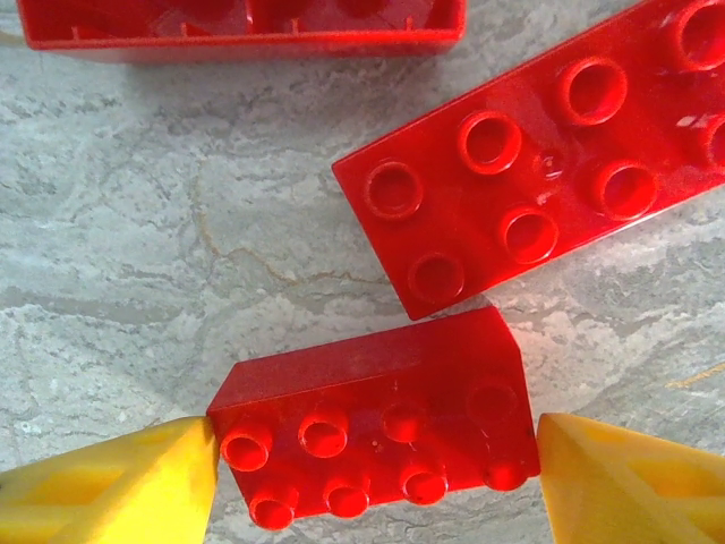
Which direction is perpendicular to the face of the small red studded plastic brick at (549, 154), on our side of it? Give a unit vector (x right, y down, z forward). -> [-0.05, 0.32, -0.95]
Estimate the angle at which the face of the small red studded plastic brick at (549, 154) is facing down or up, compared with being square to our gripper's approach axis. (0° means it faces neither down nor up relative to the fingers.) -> 7 degrees up.
